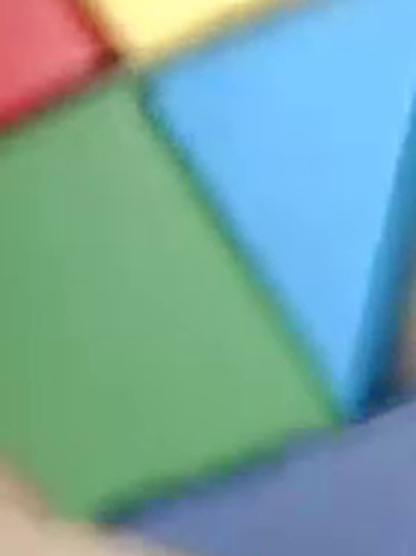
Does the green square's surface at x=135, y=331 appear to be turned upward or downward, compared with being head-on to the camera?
Down
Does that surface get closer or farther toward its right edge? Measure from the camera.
Closer
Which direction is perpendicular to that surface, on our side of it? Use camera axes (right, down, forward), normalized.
(-0.44, 0.32, -0.84)
